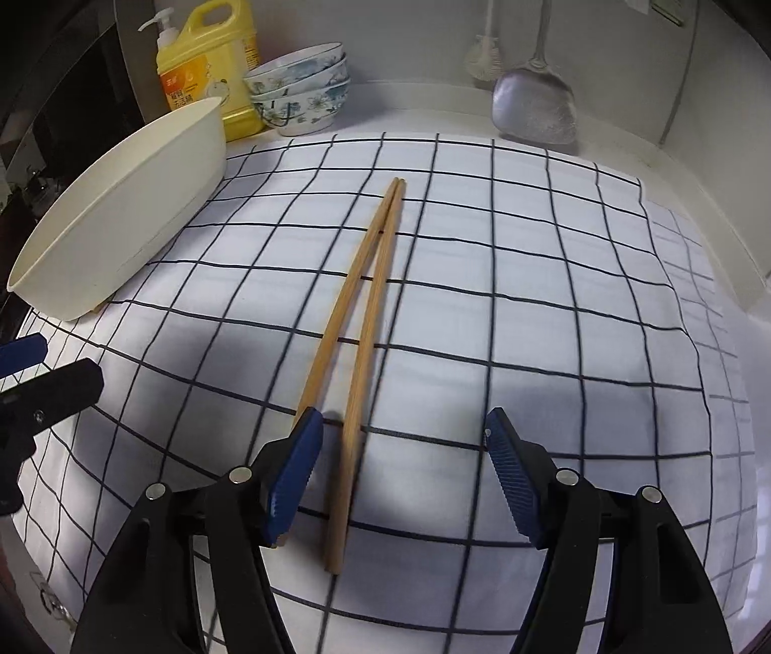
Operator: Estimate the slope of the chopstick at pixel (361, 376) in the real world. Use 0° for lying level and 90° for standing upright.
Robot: 0 degrees
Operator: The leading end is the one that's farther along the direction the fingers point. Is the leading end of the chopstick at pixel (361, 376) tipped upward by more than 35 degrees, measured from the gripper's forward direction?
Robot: yes
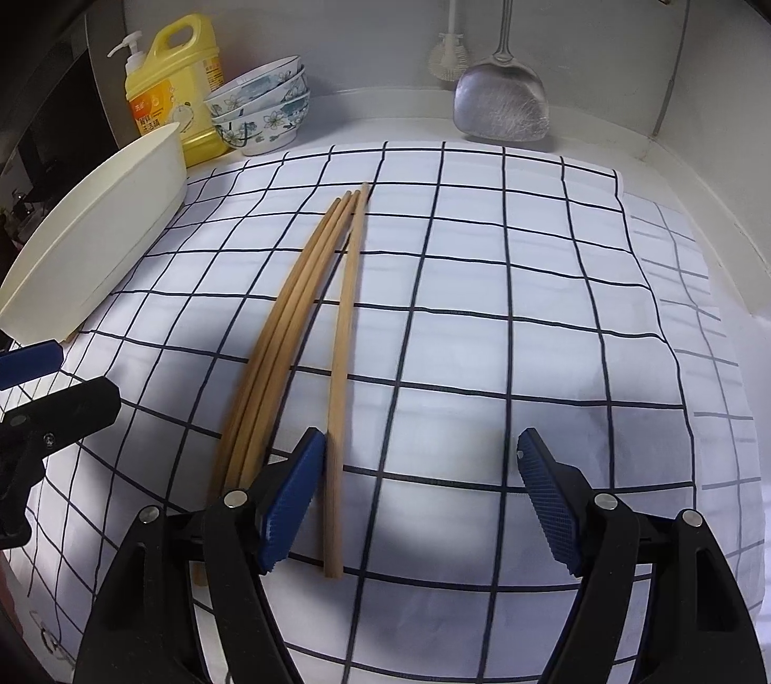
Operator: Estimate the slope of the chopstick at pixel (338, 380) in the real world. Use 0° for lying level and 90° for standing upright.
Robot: 1 degree
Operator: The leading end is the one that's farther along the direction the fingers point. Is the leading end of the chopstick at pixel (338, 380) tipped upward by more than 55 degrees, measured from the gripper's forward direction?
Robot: no
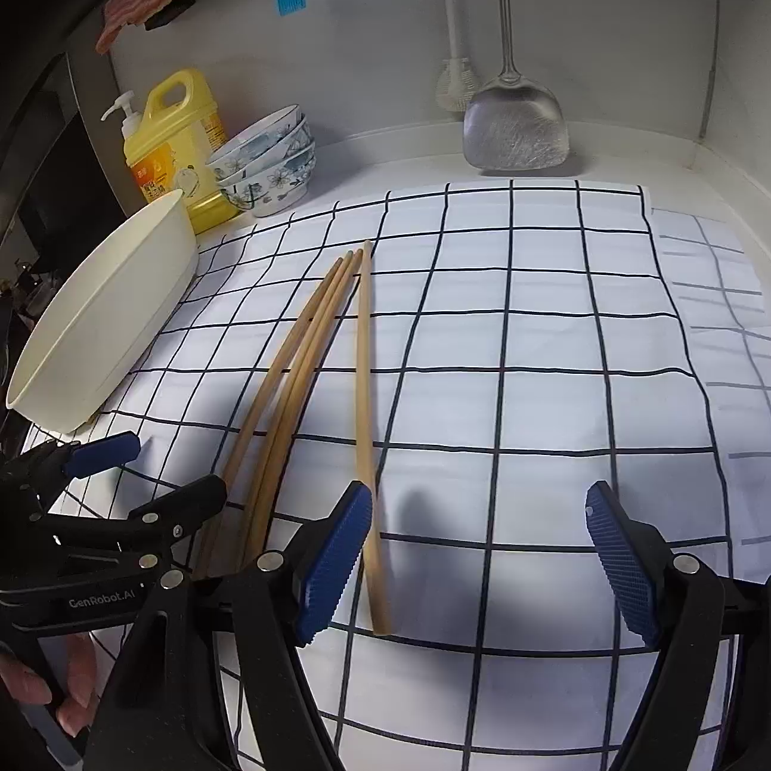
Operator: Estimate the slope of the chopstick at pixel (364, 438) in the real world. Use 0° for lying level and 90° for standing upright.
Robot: 1 degree
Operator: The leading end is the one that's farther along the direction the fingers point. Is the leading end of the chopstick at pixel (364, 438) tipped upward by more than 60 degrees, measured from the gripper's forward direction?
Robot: no
